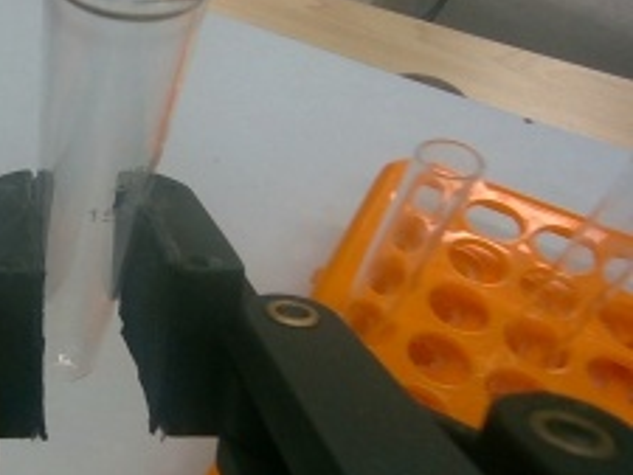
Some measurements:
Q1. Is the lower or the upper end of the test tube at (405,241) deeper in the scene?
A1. the upper end

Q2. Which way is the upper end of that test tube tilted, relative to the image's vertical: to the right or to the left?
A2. to the right

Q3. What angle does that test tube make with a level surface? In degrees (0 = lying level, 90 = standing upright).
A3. 1°

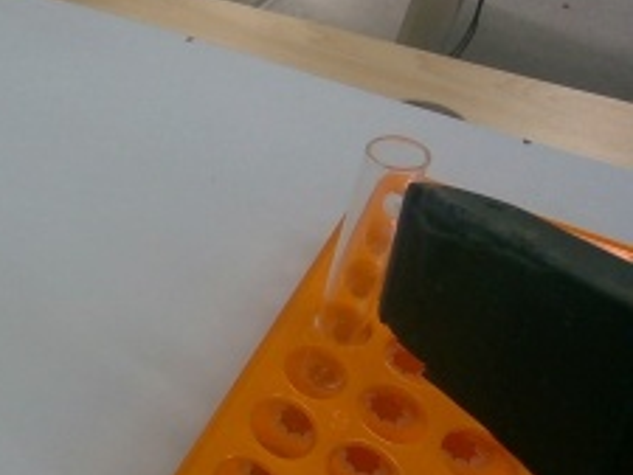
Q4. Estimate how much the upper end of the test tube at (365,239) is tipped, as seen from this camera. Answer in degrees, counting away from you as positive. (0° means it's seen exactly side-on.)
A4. -49

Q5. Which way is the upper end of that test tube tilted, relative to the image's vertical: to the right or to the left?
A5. to the right

